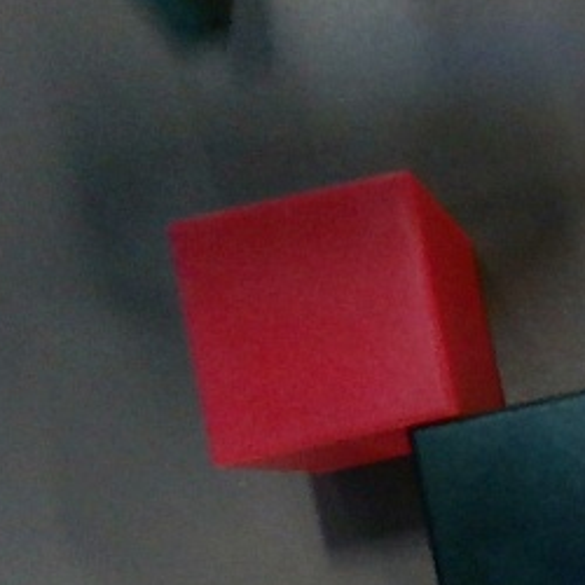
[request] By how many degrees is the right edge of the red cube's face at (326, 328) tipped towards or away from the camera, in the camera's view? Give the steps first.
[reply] Normal (right, down, forward): (-0.41, -0.13, -0.90)
Result: towards the camera by 23 degrees
